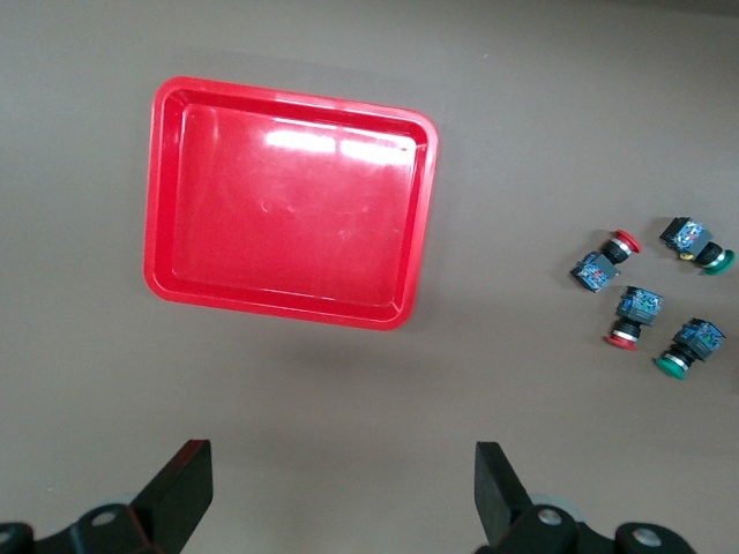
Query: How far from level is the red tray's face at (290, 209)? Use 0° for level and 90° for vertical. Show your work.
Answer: Normal (right, down, forward): (0.00, 0.16, -0.99)
Up: (0.00, 0.16, -0.99)
Result: 0°
